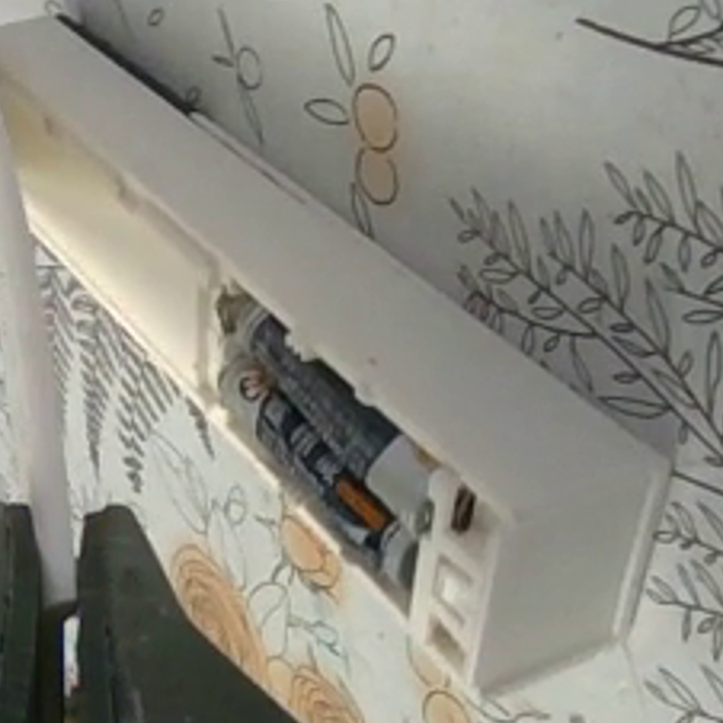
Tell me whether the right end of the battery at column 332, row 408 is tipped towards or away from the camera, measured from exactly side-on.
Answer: towards
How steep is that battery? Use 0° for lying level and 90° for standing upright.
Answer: 1 deg
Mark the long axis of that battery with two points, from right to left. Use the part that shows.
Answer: column 442, row 515 and column 227, row 303
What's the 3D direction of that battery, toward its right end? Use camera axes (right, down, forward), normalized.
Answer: [0.56, 0.52, -0.65]
